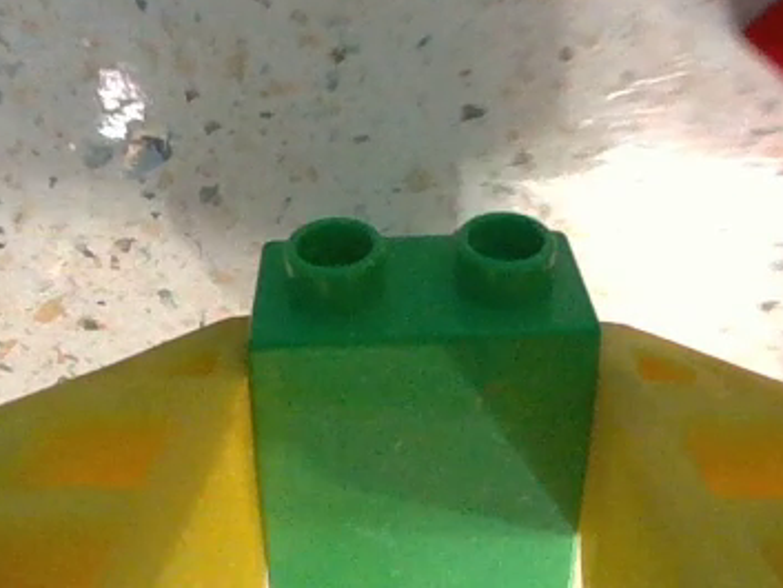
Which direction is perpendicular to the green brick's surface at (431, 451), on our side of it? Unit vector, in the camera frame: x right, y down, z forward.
[0.04, 0.59, -0.81]
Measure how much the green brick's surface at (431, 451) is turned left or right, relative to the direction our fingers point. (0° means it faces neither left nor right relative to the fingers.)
right by 5 deg
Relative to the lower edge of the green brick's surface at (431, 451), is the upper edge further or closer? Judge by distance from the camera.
closer
